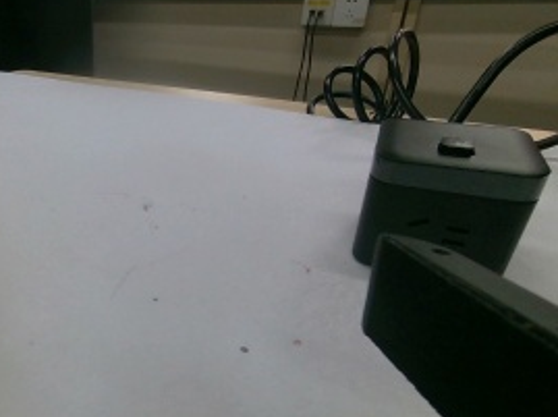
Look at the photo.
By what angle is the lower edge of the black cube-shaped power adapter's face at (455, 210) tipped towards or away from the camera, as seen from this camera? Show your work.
Normal (right, down, forward): [-0.21, 0.44, -0.87]
Result: 26° away from the camera

